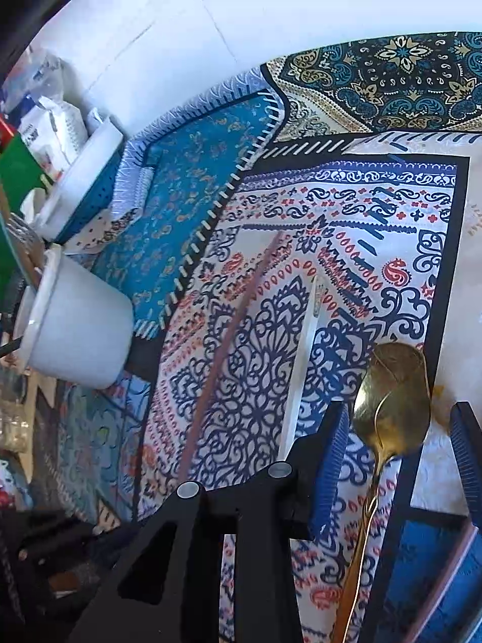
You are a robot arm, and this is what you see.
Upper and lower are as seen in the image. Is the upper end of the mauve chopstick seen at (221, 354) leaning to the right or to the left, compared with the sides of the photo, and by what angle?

22 deg right.

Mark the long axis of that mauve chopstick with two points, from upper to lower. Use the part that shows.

(282, 231) and (180, 484)

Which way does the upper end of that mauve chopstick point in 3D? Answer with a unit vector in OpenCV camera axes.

x=0.43, y=-0.90, z=0.06

